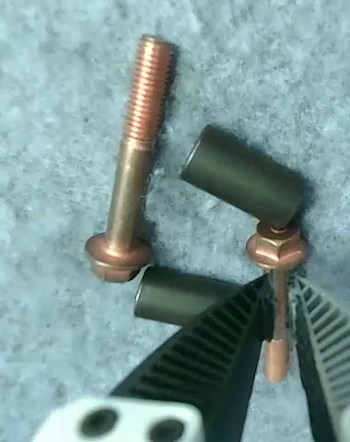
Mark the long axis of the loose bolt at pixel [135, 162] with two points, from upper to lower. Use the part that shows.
[159, 38] and [111, 281]

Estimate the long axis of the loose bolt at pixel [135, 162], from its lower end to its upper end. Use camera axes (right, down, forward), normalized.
(0.21, -0.87, -0.44)

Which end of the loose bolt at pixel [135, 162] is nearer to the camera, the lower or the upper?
upper

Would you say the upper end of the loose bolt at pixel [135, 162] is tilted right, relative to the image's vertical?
yes

